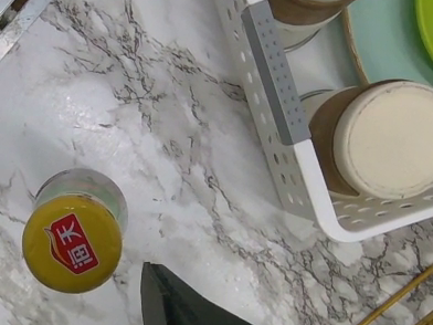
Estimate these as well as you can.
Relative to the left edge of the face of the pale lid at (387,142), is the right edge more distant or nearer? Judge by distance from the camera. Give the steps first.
Normal (right, down, forward): x=0.24, y=0.02, z=-0.97
Result: more distant
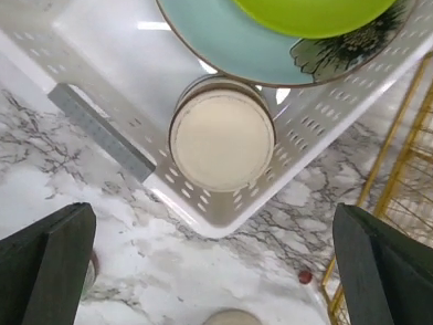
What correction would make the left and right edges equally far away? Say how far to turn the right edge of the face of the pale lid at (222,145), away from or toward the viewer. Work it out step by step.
Normal (right, down, forward): x=-0.04, y=0.25, z=-0.97
Result: turn it 1° away from the viewer
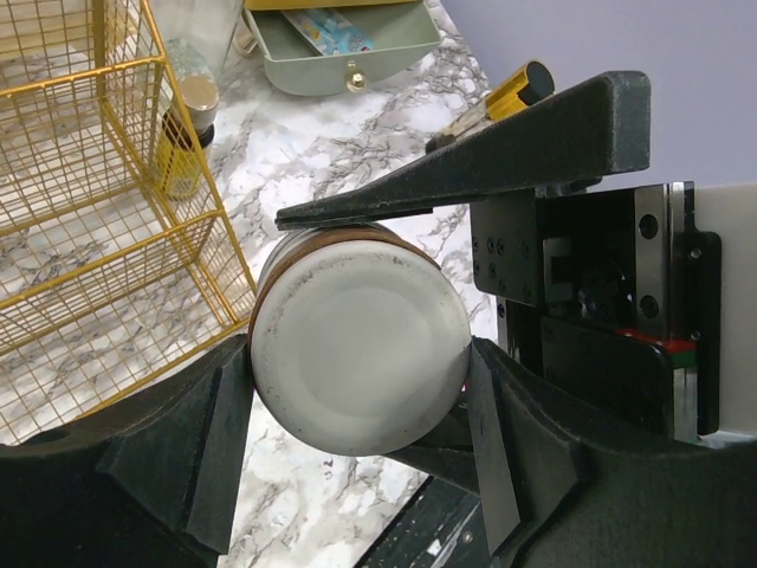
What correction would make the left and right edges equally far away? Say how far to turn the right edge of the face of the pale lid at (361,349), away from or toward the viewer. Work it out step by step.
Normal (right, down, forward): x=0.17, y=0.13, z=-0.98
Result: turn it 8° toward the viewer
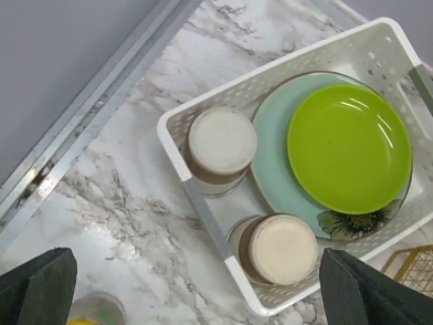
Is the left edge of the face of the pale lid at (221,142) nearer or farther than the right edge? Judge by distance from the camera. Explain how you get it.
Normal (right, down, forward): x=0.17, y=-0.27, z=-0.95
Result: nearer
